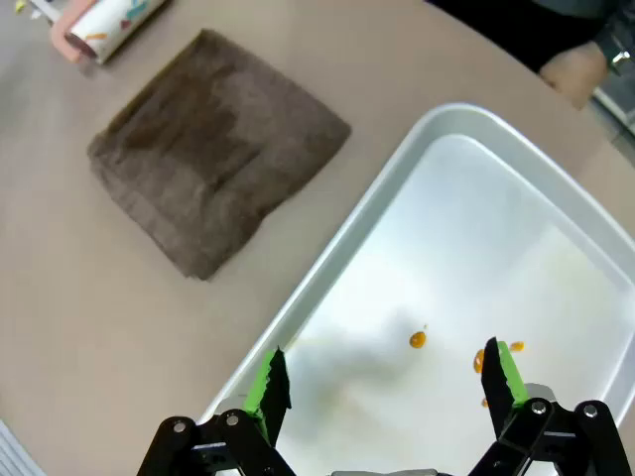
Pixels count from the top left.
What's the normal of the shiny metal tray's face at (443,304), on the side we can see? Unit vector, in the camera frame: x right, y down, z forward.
x=-0.01, y=-0.18, z=-0.98

